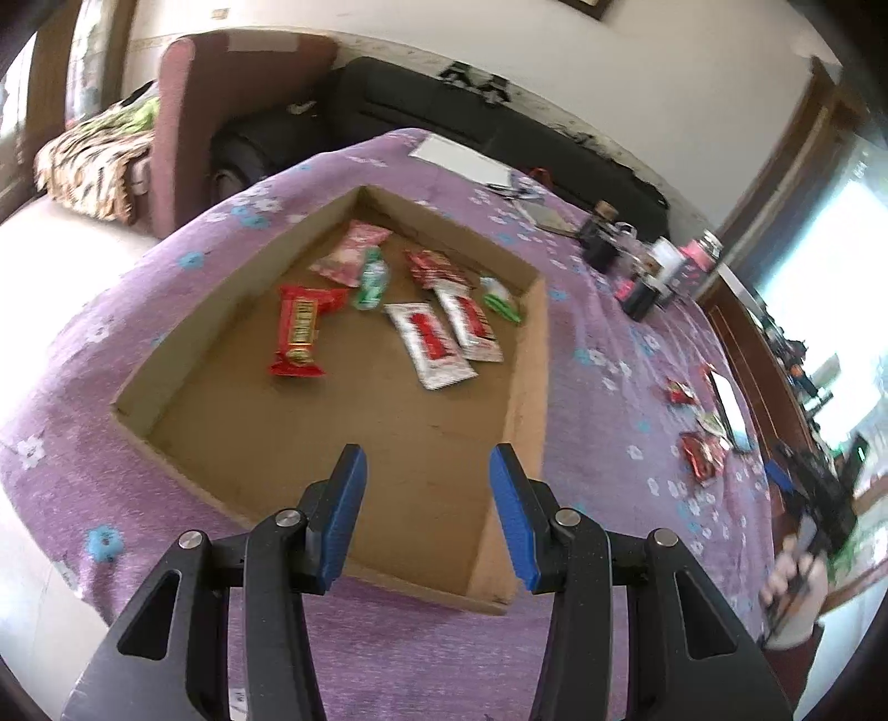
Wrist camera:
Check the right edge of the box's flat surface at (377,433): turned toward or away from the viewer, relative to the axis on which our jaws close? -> Away.
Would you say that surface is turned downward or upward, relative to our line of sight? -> Up.
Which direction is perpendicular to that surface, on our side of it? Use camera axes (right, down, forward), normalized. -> x=0.40, y=-0.57, z=-0.72
